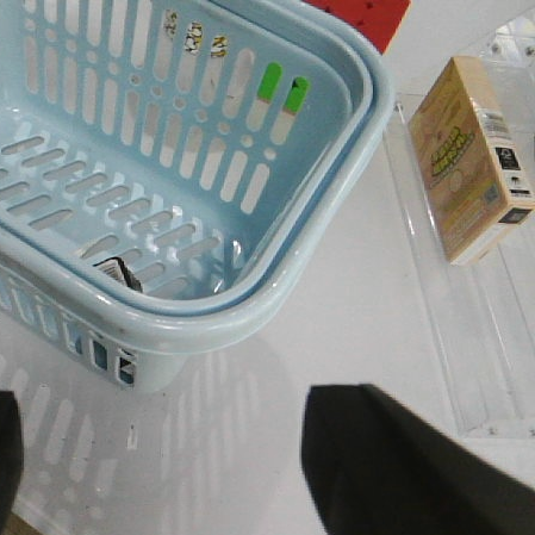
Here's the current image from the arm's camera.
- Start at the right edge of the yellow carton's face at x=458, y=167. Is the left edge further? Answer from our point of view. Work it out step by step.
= Normal (right, down, forward): (-0.96, -0.05, -0.29)
Result: yes
